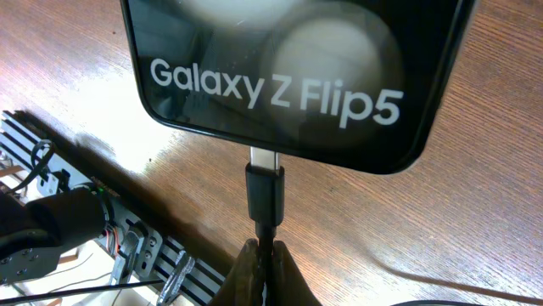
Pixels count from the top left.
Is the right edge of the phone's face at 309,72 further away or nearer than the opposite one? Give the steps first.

Normal (right, down, forward): (-0.32, 0.40, -0.86)
Result: Nearer

